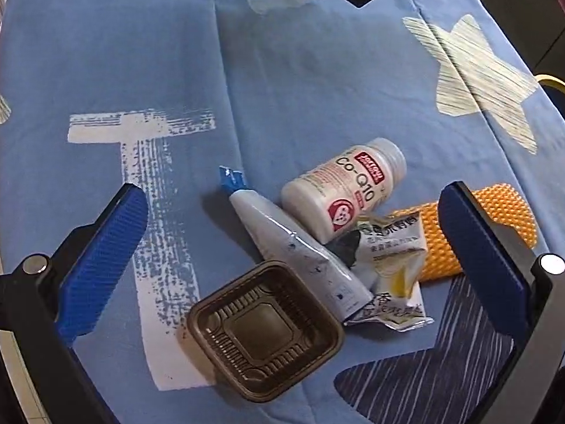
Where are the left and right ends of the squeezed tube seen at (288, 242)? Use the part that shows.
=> (216, 171) and (363, 308)
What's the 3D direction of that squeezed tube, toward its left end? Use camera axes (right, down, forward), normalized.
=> (-0.71, -0.69, 0.12)
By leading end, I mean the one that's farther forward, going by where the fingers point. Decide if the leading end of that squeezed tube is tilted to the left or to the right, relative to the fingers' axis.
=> Left
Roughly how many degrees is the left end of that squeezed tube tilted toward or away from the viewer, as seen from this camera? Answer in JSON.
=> {"direction": "away", "degrees": 3}
